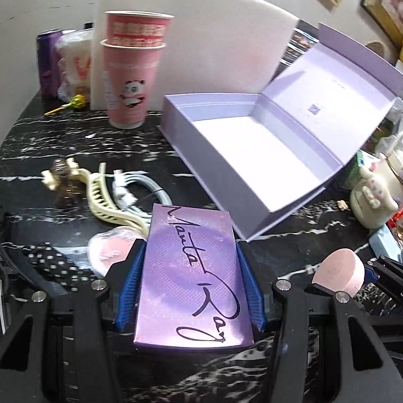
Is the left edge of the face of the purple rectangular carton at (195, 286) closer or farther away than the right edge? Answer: closer
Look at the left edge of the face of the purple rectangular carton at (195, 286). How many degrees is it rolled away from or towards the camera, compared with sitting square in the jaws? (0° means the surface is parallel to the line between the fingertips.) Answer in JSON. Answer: {"direction": "towards", "degrees": 9}
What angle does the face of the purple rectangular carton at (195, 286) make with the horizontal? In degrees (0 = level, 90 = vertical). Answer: 14°
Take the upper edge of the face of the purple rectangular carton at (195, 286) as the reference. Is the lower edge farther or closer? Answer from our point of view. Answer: closer
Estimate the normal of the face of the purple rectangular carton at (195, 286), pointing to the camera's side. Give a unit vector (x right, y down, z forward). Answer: (0.21, -0.77, -0.61)
